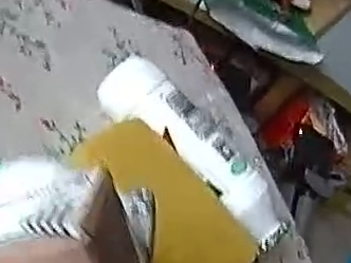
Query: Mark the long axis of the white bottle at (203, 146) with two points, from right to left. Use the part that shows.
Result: (286, 232) and (115, 66)
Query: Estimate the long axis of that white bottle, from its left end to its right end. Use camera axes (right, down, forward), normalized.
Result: (0.73, 0.69, -0.02)
